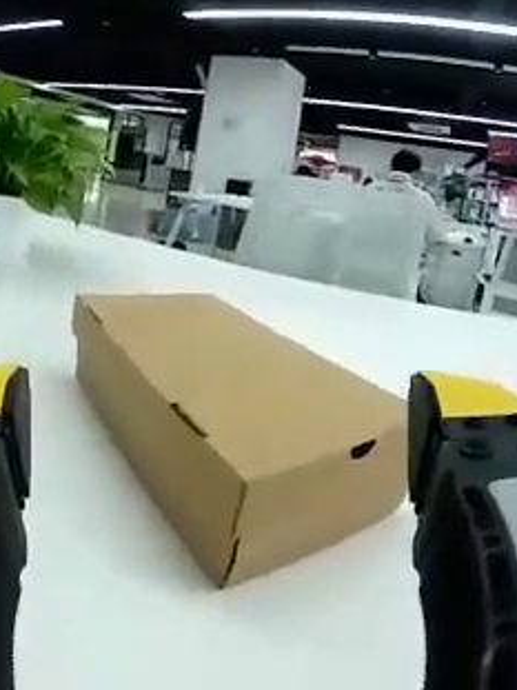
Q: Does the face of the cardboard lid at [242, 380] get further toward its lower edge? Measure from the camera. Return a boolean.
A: false
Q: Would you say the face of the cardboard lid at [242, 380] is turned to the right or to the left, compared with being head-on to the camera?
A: right
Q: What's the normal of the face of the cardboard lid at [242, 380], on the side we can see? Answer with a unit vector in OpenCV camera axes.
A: x=0.17, y=-0.92, z=-0.35
